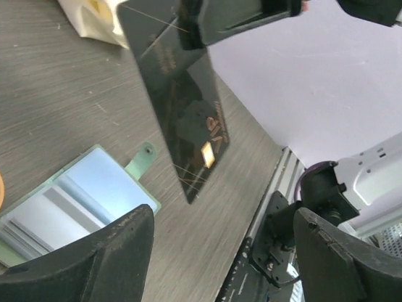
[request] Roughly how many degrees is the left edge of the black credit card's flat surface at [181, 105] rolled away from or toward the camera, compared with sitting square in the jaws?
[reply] 52° toward.
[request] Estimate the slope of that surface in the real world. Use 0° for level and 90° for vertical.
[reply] 36°.
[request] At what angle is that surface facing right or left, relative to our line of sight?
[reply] 43° right.
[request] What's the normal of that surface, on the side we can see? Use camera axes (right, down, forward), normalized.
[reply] (0.73, 0.05, -0.68)
